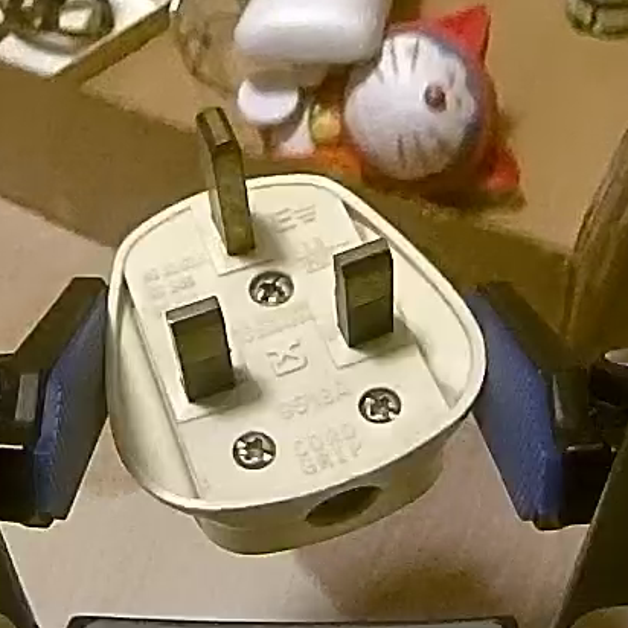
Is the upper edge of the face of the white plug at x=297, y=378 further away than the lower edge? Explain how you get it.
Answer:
Normal (right, down, forward): (-0.06, -0.58, -0.81)
Result: yes
